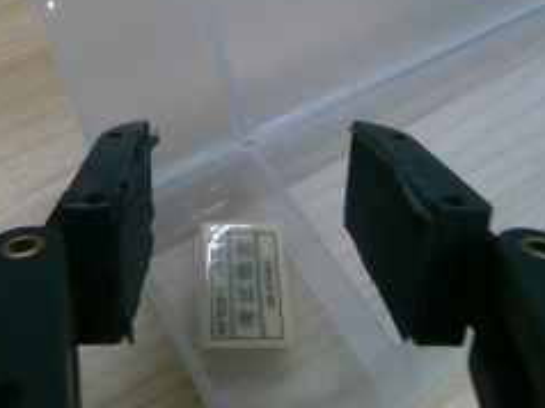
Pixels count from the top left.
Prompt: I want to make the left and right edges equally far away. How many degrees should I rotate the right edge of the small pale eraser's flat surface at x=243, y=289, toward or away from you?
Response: turn it 8 deg toward me

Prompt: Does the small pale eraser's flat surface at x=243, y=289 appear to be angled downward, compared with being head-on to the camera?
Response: no

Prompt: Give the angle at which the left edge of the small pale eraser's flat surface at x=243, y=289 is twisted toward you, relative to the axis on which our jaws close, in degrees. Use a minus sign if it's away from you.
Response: 3

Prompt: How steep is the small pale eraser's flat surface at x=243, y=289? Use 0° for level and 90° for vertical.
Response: 1 deg

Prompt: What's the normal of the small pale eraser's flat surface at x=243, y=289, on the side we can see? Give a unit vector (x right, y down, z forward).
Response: (0.18, -0.42, -0.89)

